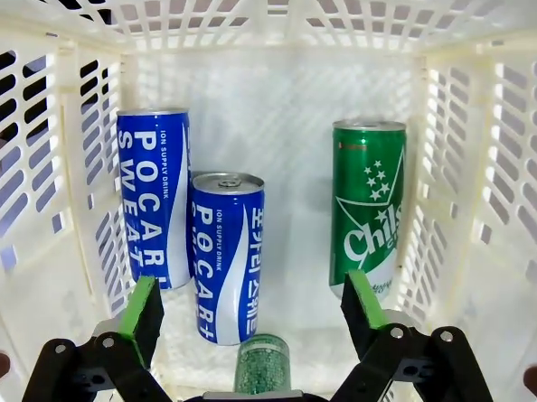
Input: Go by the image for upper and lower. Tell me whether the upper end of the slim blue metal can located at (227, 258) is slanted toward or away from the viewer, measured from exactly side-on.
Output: toward the viewer
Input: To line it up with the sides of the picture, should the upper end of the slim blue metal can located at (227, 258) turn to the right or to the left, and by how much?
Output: turn it to the left by 2 degrees
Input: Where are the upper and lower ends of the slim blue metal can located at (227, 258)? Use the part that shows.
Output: (230, 172) and (224, 344)
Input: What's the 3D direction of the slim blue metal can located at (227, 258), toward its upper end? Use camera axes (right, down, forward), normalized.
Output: x=0.08, y=-0.94, z=-0.33
